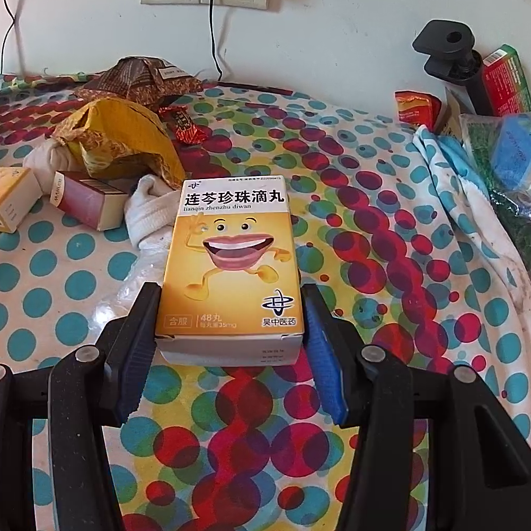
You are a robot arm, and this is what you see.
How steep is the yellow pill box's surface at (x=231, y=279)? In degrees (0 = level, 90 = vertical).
6°

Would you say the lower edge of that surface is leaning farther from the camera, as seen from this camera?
no

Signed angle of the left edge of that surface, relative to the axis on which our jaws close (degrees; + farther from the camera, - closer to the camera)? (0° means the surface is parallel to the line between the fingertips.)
4

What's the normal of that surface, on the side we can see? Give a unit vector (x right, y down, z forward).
[0.02, -0.55, -0.84]

